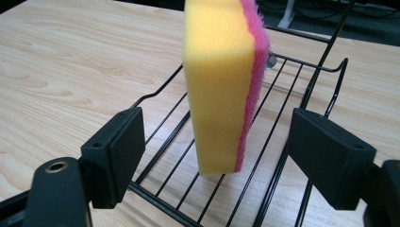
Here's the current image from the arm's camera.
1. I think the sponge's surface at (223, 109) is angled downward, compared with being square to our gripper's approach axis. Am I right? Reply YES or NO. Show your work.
Normal (right, down, forward): (0.02, 0.78, -0.62)
Fingers: (-0.01, -0.31, 0.95)
Result: YES
